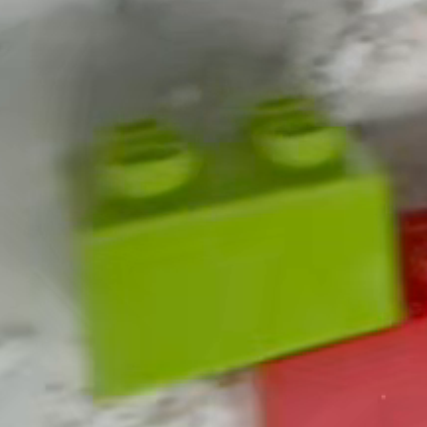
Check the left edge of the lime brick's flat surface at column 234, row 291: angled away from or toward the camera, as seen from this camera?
toward the camera

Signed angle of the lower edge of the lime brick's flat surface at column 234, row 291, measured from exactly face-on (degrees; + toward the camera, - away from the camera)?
-21

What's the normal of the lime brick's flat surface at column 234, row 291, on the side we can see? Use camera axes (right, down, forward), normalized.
(0.13, 0.32, -0.94)

